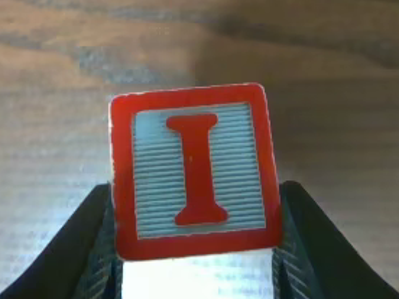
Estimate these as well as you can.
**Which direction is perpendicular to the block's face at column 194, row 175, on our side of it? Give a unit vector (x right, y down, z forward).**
(0.00, -0.05, -1.00)

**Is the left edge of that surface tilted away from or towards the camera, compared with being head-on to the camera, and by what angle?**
1° away

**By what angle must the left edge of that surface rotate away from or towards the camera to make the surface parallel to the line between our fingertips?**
turn it 1° towards the camera

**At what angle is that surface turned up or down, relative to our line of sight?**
0°

